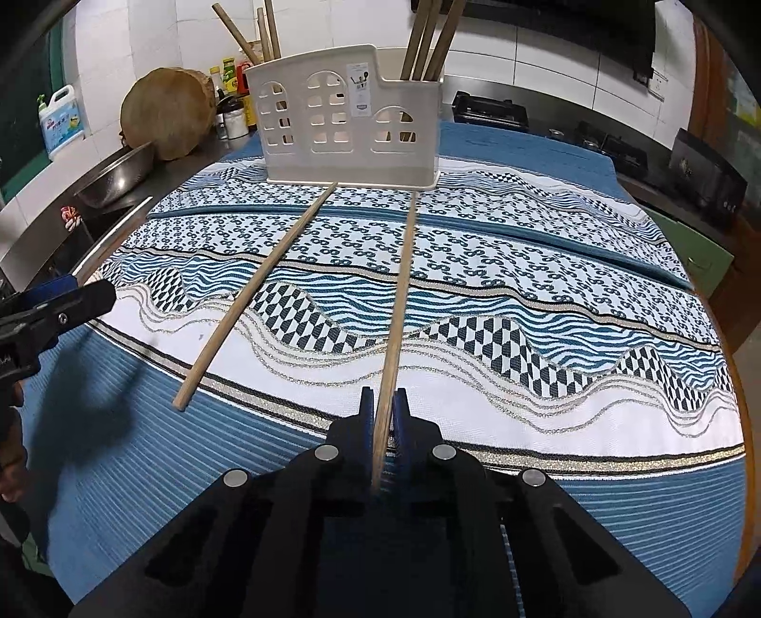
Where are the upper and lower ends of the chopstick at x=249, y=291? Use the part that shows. x=337, y=183 and x=177, y=409
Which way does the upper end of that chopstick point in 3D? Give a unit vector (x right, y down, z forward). x=0.28, y=-0.74, z=0.61
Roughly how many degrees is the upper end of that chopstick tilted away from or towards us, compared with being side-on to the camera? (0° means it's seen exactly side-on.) 36 degrees away from us
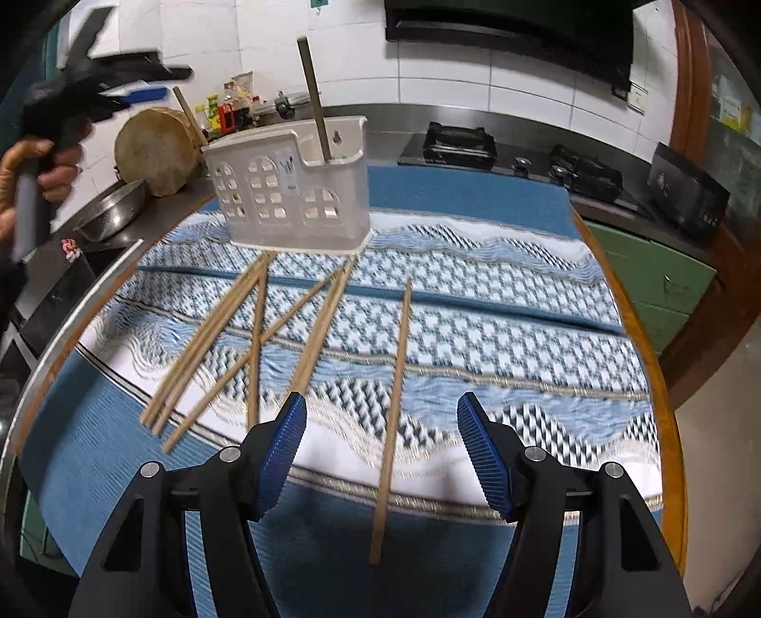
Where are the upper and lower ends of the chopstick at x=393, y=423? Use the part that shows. x=409, y=278 and x=372, y=564
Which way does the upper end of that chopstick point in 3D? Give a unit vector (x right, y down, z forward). x=0.14, y=-0.73, z=0.68
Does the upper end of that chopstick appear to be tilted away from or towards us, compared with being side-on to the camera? Away from us
